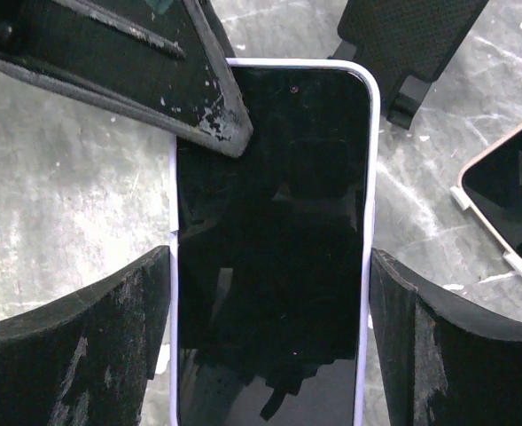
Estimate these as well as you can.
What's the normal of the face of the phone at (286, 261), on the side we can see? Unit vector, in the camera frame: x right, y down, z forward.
x=-0.13, y=0.12, z=-0.98

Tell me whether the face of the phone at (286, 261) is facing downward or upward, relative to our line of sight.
Down.

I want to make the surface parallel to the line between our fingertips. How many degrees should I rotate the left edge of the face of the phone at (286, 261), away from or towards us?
Turn it 3° towards us.

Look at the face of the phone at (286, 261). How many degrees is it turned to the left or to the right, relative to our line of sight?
4° left.

